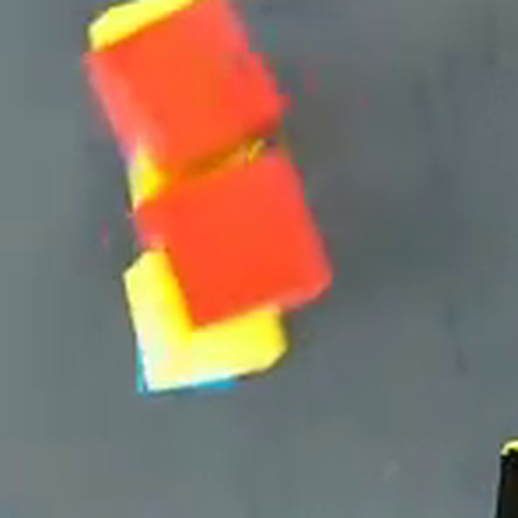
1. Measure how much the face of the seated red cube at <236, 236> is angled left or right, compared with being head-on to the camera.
3 degrees right
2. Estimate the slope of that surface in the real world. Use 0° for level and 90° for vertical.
0 degrees
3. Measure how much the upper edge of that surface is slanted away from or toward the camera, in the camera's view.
3 degrees away from the camera
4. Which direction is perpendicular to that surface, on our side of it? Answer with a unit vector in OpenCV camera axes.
[0.08, -0.02, -1.00]
